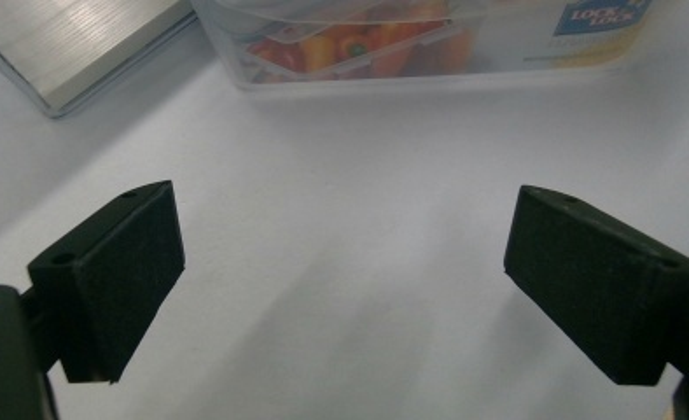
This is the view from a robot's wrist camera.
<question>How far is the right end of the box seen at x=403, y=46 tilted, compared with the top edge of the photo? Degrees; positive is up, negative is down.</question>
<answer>2</answer>
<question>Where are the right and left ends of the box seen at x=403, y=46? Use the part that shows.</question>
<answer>x=659, y=39 and x=200, y=52</answer>
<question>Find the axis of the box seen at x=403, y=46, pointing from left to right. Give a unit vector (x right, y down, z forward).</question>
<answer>[1.00, 0.01, -0.02]</answer>
